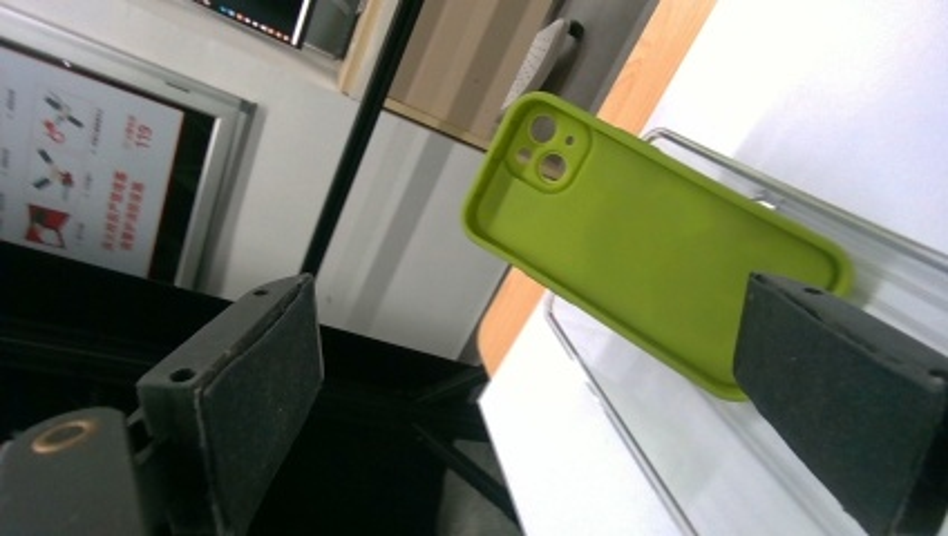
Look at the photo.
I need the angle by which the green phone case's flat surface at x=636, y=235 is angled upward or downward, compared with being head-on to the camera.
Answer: Downward by 6 degrees.
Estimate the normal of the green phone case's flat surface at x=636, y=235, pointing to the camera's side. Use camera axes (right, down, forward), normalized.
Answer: [-0.41, 0.17, -0.90]
